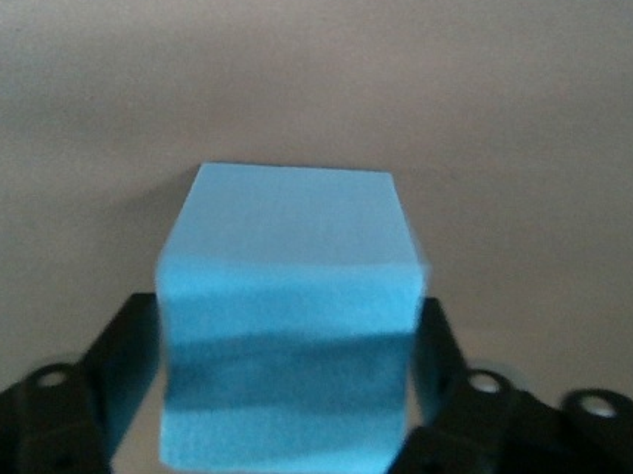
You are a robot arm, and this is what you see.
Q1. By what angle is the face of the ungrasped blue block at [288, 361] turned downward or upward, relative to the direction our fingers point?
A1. 7 deg down

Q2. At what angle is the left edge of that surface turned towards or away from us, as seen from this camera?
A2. 0 deg

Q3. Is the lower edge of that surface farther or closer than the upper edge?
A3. farther

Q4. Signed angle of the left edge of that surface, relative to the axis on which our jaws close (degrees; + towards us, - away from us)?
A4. 3

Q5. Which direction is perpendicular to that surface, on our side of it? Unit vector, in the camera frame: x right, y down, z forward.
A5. x=0.05, y=0.39, z=-0.92

